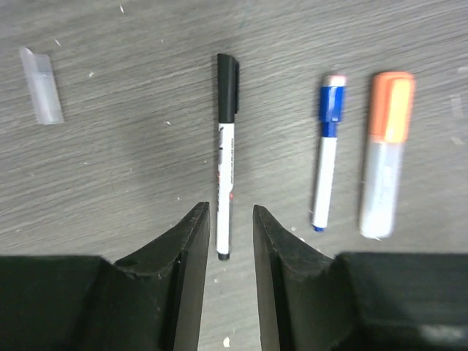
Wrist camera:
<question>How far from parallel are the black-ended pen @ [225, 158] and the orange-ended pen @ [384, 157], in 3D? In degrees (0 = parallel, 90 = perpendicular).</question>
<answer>5 deg</answer>
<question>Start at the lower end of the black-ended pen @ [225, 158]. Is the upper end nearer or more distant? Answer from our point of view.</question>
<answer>nearer</answer>
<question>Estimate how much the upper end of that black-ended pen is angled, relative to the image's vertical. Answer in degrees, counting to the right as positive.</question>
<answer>2</answer>
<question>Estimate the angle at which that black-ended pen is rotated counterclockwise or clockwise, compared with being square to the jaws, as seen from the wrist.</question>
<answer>2 deg CW</answer>
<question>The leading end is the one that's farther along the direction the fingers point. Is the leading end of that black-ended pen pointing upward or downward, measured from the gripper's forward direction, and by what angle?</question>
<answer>56 deg up</answer>
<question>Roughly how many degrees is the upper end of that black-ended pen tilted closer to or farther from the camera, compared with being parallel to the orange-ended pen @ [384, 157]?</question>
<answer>2 deg farther</answer>
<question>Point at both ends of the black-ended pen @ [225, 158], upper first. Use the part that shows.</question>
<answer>[228, 54] and [223, 259]</answer>
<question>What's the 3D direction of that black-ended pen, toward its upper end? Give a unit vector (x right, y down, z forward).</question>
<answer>x=0.03, y=-0.96, z=-0.28</answer>
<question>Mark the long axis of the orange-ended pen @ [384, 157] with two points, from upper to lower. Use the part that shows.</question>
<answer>[394, 71] and [374, 238]</answer>
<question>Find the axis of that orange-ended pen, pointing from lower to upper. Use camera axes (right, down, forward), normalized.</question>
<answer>x=-0.04, y=-0.95, z=-0.31</answer>
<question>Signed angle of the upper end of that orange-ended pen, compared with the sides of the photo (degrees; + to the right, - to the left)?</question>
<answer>7</answer>
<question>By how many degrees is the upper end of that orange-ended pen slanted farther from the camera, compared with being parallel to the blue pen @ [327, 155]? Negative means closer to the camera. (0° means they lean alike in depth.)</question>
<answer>-1</answer>
